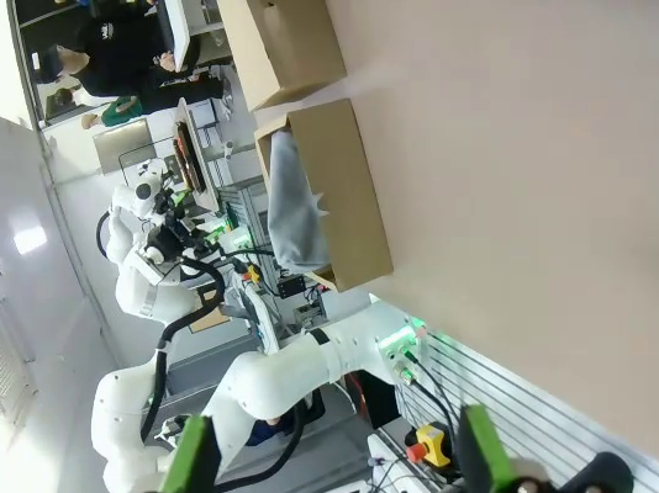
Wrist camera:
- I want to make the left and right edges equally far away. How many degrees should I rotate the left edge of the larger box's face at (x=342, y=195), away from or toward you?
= Turn it away from me by 23 degrees.
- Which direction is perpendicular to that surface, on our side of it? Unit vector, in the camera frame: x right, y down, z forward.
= x=0.36, y=0.12, z=-0.93
